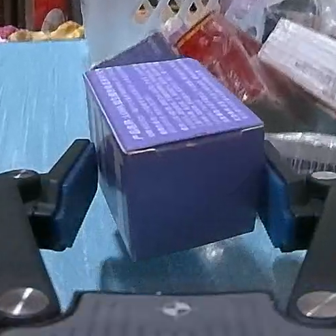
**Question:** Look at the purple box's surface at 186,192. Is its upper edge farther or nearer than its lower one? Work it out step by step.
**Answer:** Normal (right, down, forward): [0.25, 0.50, -0.83]
Result: nearer

